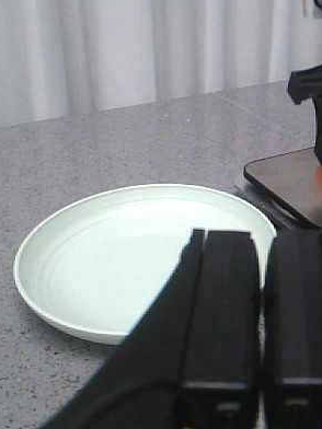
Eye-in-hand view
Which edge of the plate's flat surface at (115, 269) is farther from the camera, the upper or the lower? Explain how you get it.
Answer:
Normal (right, down, forward): (-0.02, -0.85, -0.53)
Result: the upper edge
